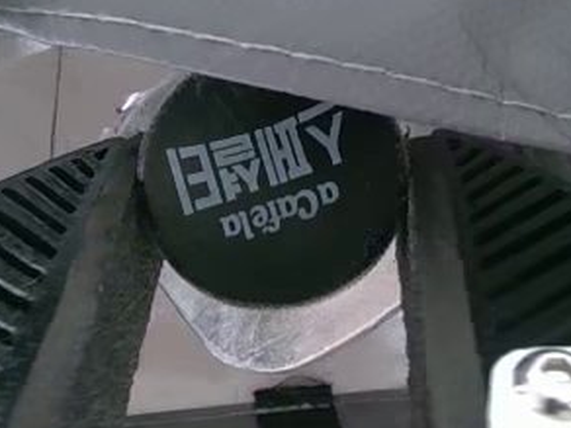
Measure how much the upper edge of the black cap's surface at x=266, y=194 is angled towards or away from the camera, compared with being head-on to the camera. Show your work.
Normal (right, down, forward): (-0.06, 0.04, -1.00)
Result: towards the camera by 1 degree

